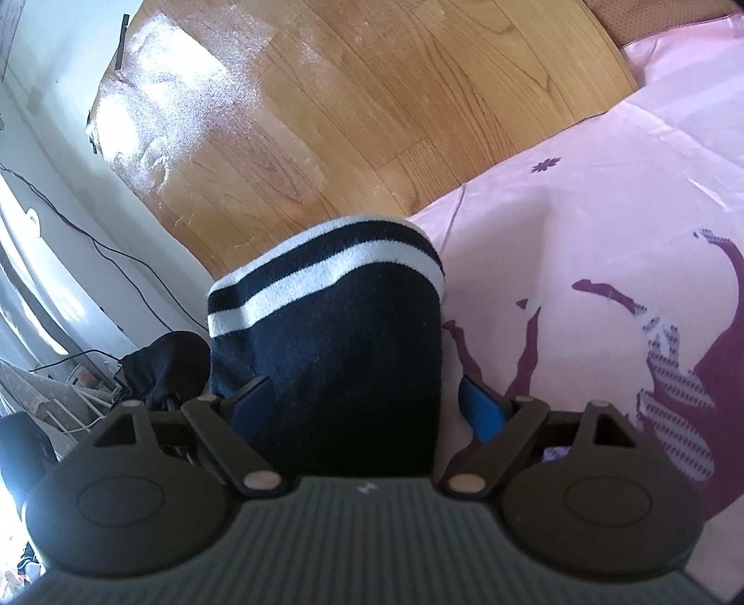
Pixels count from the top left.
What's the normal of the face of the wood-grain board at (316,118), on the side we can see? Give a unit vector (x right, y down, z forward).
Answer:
(-0.23, 0.65, -0.73)
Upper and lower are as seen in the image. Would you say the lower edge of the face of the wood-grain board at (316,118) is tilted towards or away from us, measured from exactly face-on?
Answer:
Away
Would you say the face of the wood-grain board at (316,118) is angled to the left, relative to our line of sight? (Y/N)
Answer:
Y
